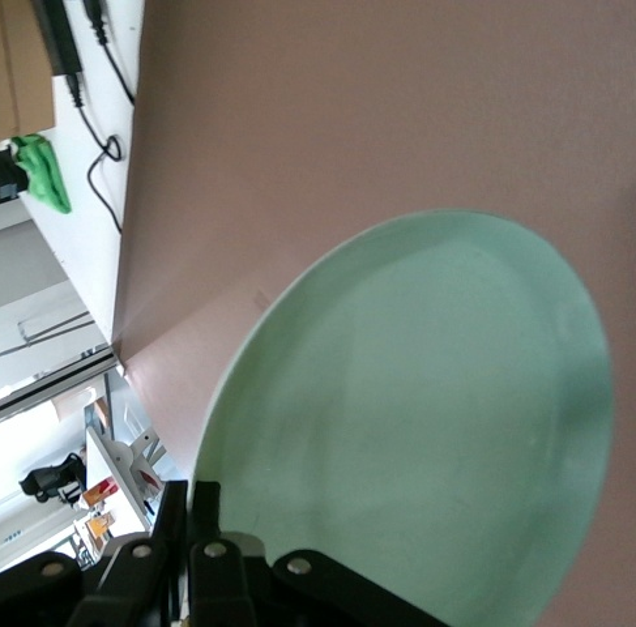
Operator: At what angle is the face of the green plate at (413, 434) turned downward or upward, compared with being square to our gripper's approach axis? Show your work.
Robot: Normal (right, down, forward): (0.43, 0.16, -0.89)
Fingers: (-0.18, -0.08, 0.98)
Result: 6 degrees down
